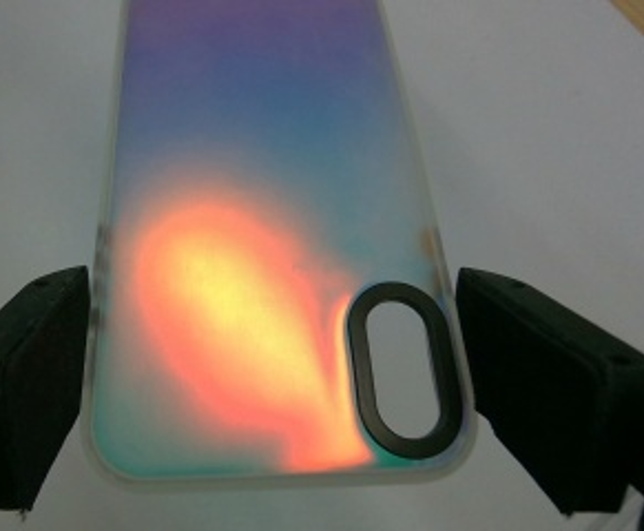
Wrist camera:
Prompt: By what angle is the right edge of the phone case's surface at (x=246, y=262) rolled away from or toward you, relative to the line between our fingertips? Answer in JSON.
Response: {"direction": "toward", "degrees": 4}

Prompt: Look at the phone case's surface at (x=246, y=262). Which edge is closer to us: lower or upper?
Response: Lower.

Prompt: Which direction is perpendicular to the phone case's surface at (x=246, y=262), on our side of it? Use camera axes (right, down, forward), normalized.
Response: [0.12, -0.39, -0.91]

